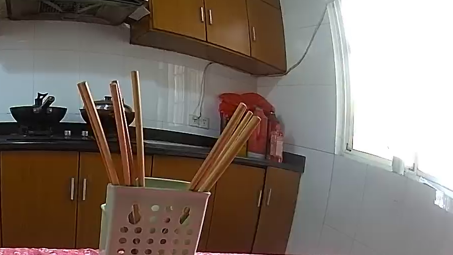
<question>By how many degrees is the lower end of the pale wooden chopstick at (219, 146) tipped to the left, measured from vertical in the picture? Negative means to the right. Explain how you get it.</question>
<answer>Ends: lower (191, 188); upper (244, 103)
Result: 32</answer>
